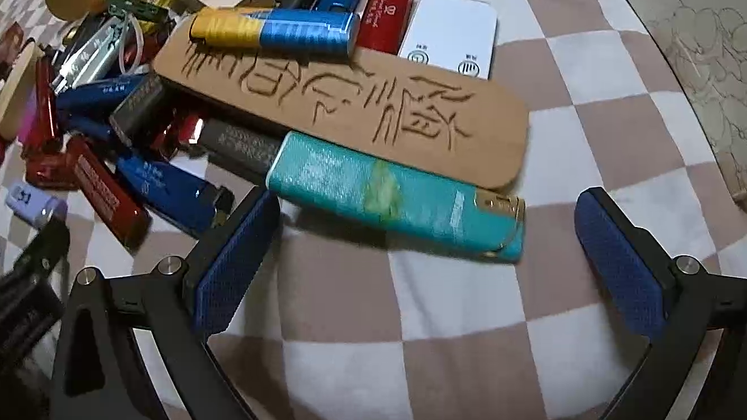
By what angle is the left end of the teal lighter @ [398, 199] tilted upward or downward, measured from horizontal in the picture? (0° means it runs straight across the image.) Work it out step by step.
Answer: Ends: left [273, 155]; right [527, 232]
Result: 17° up
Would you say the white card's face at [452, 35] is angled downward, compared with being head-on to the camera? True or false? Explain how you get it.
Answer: Normal (right, down, forward): [-0.12, -0.25, -0.96]
Result: false
